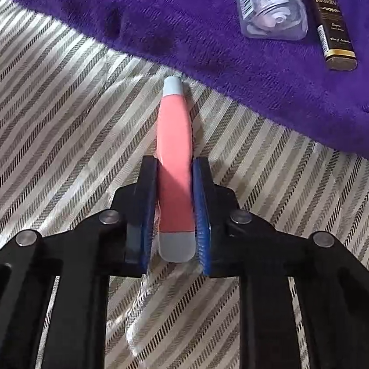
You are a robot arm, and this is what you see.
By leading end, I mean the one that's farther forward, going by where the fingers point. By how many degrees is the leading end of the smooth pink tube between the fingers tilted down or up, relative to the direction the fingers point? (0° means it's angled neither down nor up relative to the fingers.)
up by 47°

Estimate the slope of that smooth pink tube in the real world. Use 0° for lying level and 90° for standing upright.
5°

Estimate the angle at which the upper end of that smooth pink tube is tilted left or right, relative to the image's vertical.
left by 2°

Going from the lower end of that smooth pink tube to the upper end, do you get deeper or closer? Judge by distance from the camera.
deeper

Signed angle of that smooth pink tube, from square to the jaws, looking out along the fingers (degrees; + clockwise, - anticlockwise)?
-3

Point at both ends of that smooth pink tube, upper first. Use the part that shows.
column 171, row 76 and column 177, row 263

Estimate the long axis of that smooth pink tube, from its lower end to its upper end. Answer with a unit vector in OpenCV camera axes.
[-0.04, -0.99, 0.16]

